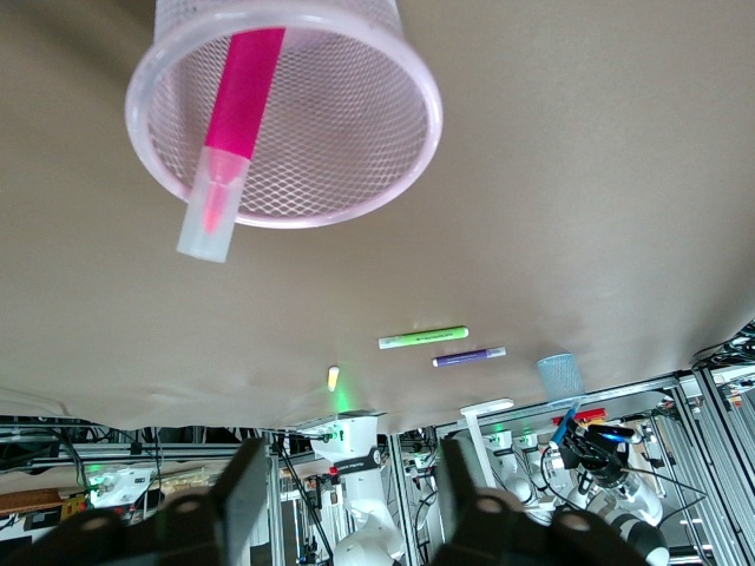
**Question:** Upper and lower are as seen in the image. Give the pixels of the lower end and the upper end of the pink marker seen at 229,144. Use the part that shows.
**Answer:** 201,258 and 260,18

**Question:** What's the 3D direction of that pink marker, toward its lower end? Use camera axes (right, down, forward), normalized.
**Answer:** [-0.23, 0.97, -0.02]

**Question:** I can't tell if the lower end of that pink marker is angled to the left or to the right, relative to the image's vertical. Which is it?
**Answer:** Left.

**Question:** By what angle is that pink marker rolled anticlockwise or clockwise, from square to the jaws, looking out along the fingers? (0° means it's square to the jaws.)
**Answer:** 14° clockwise.

